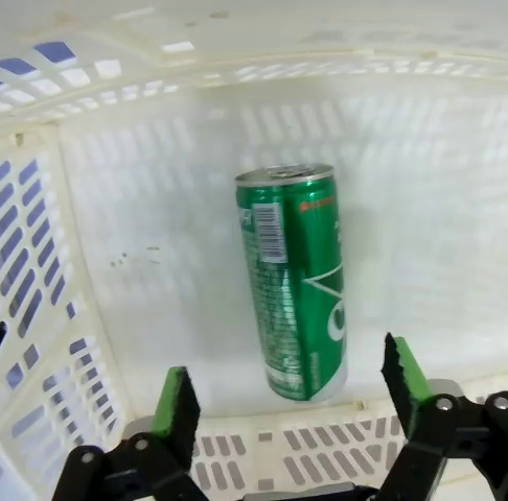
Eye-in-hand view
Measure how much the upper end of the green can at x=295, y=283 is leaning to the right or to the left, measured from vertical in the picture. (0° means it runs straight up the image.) To the left by 6 degrees
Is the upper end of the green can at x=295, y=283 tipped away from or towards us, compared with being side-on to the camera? Towards us
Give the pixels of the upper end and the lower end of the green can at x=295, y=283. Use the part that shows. x=281, y=166 and x=307, y=400
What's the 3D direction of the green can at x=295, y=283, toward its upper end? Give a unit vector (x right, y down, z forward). x=-0.14, y=-0.93, z=-0.33
